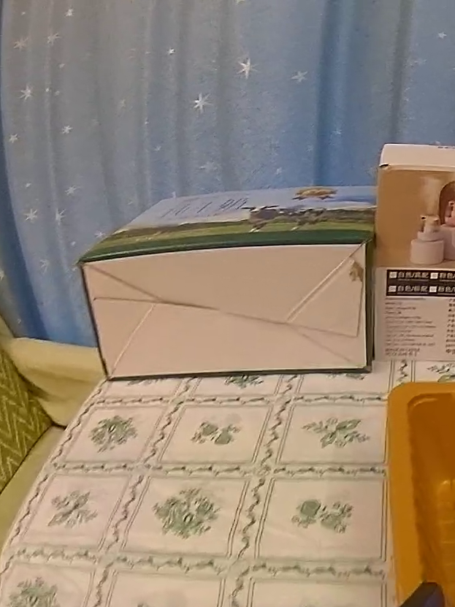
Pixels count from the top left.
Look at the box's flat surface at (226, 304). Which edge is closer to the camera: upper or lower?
the upper edge
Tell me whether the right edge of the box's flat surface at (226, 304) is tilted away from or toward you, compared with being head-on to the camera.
toward me
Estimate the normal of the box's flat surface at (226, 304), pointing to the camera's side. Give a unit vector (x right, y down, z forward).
(-0.28, 0.38, -0.88)
